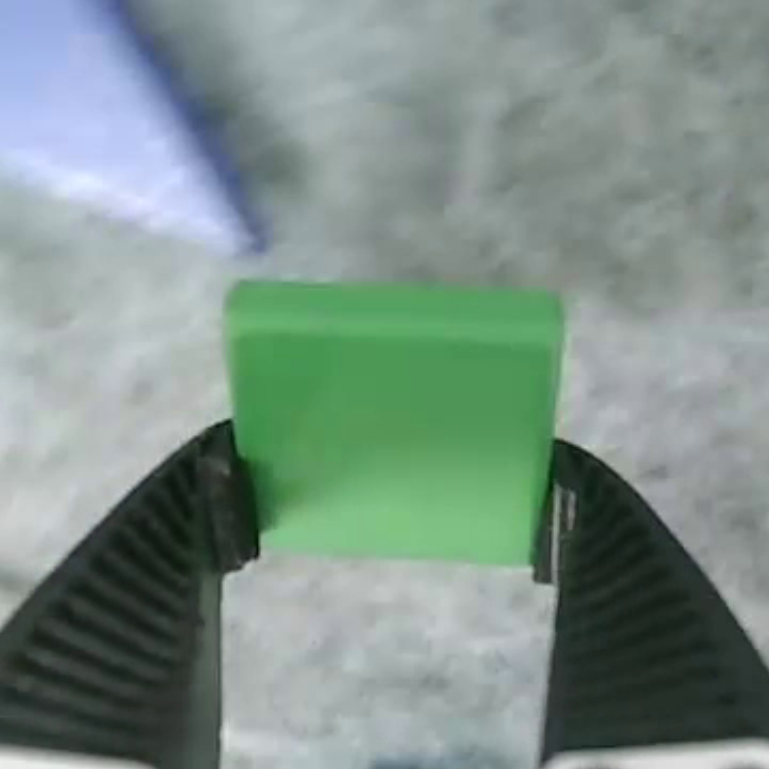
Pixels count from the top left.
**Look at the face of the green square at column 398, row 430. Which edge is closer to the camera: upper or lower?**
upper

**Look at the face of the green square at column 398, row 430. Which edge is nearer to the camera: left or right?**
right

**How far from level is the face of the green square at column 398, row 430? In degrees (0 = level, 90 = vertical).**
5°

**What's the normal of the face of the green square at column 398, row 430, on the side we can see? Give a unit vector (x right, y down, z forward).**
[-0.14, 0.60, -0.78]

